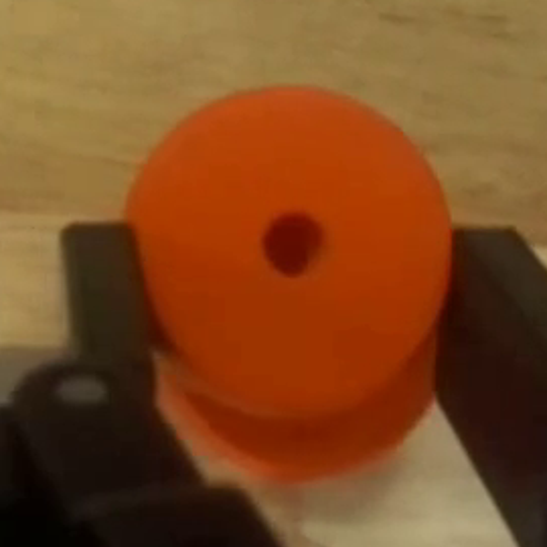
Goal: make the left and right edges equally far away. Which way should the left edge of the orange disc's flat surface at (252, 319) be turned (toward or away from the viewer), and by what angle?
turn it 5° away from the viewer
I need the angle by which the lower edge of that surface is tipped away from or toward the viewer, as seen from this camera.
3° toward
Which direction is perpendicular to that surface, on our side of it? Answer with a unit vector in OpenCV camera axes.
x=0.10, y=-0.09, z=-0.99
